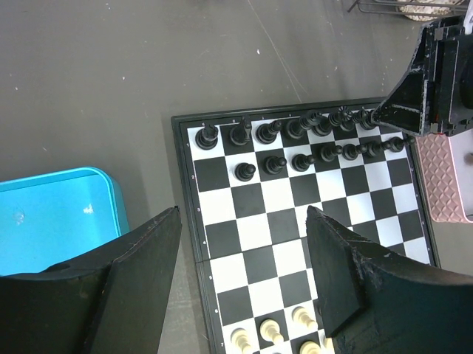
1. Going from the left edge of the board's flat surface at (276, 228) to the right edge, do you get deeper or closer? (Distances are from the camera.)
deeper
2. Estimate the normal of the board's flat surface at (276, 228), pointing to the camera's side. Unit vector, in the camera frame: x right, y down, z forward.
[0.24, -0.11, -0.96]
